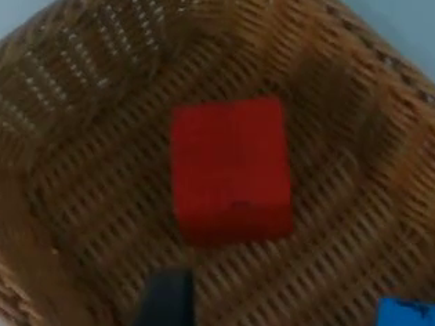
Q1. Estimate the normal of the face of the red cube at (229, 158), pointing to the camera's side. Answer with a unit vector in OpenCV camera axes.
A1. x=-0.10, y=-0.37, z=-0.93

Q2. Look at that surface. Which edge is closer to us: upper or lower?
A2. The lower edge

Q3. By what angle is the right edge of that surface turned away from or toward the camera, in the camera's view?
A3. 5 deg toward the camera

